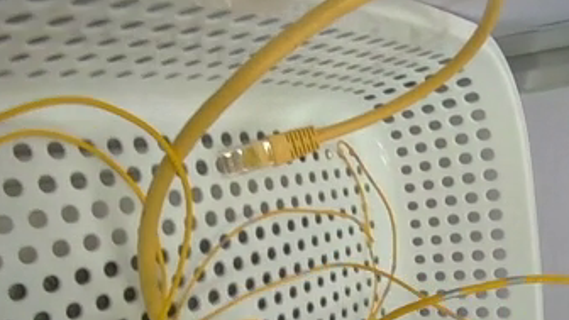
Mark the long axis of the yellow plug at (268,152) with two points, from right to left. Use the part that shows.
(318,138) and (217,166)
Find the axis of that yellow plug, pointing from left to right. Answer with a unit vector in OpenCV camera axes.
x=0.95, y=-0.27, z=0.17
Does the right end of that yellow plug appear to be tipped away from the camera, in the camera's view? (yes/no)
yes
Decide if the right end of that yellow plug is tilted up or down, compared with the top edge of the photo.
up
